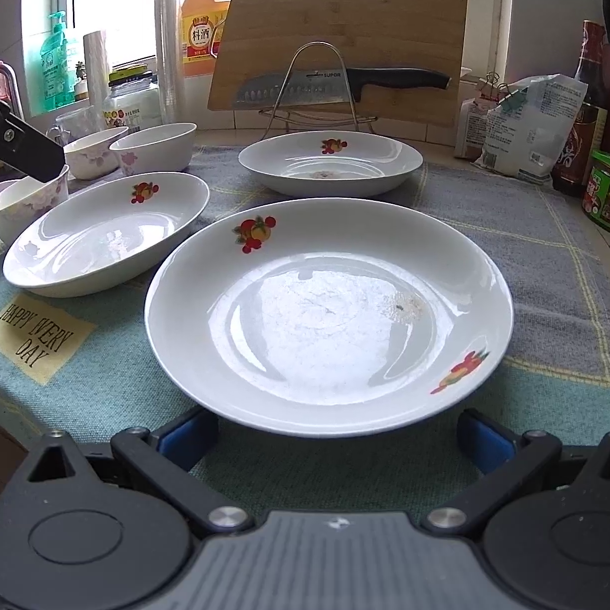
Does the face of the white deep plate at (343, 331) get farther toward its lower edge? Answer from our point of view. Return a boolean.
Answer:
false
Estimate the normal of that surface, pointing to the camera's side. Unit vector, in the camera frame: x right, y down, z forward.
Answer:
x=-0.06, y=-0.76, z=-0.65
